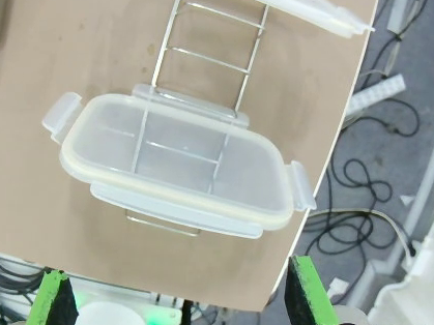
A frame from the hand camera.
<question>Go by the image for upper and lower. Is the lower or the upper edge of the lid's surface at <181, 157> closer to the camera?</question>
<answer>The lower edge</answer>
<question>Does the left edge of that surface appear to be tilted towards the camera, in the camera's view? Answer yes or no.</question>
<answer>Yes</answer>
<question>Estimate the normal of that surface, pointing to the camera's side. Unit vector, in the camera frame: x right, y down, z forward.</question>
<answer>(0.31, -0.82, -0.47)</answer>
